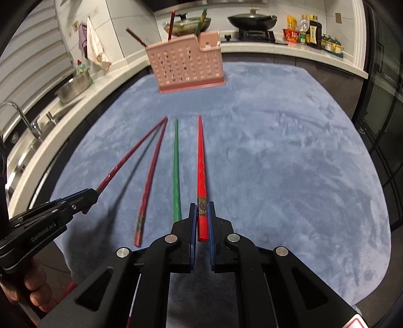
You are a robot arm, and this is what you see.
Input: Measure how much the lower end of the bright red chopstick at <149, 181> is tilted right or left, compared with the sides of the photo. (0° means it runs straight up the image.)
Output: left by 13°
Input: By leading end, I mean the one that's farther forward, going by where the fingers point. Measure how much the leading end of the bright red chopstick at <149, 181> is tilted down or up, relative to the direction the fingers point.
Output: up by 38°
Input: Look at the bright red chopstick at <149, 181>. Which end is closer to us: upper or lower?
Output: the lower end
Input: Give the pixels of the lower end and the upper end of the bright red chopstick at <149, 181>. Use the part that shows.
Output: <137, 246> and <167, 117>
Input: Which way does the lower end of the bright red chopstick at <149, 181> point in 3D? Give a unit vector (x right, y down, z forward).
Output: x=-0.02, y=0.78, z=-0.63
